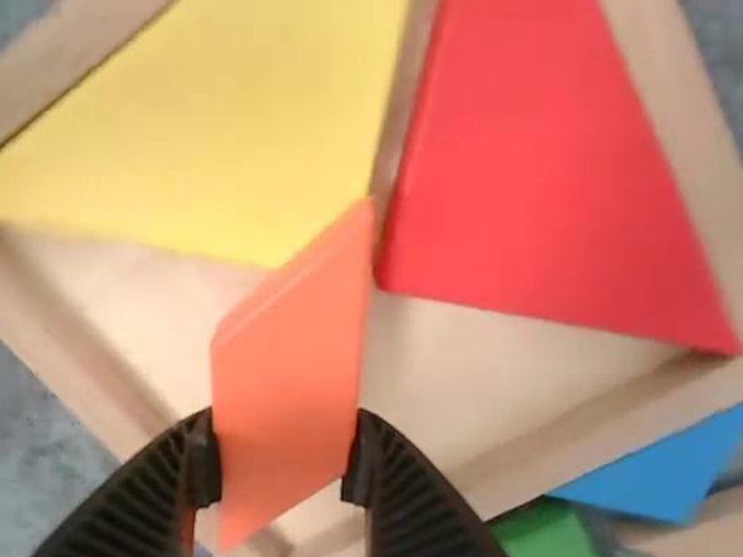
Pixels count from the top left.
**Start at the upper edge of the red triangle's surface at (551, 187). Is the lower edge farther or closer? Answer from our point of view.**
Farther.

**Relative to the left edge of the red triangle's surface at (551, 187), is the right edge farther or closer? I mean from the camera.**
Farther.

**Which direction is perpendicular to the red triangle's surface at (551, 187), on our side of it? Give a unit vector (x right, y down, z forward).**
x=0.10, y=0.36, z=-0.93

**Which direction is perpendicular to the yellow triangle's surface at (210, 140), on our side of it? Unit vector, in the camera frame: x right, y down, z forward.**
x=0.08, y=0.33, z=-0.94

